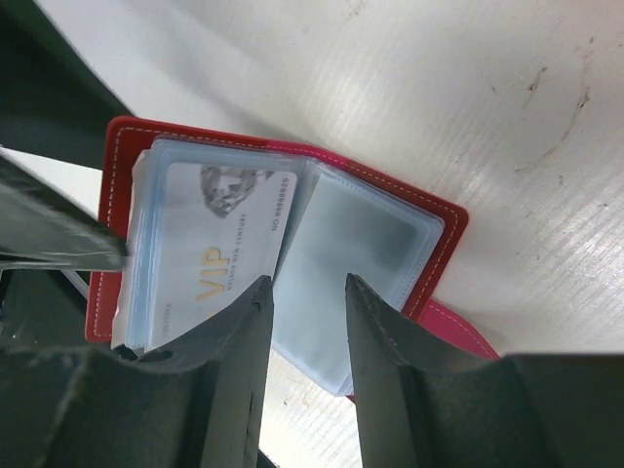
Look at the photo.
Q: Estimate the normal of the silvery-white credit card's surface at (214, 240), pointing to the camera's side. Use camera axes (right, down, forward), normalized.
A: [0.60, 0.46, -0.65]
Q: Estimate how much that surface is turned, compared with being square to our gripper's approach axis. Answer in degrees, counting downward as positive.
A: -14
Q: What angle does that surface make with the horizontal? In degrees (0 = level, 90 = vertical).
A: 69°.
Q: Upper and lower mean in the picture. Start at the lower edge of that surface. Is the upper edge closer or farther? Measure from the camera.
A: Closer.
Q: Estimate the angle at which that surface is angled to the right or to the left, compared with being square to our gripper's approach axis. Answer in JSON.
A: {"direction": "right", "degrees": 38}
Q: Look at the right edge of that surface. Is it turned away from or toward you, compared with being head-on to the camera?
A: Away.
